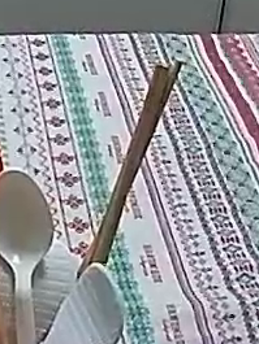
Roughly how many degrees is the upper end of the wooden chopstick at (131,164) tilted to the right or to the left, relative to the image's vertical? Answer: To the right by 20 deg.
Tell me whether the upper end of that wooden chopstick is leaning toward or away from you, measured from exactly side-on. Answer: Toward me.
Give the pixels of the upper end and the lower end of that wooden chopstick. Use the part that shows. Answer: (169,57) and (91,270)
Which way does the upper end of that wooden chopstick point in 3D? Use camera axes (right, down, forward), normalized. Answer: [0.34, -0.91, -0.22]
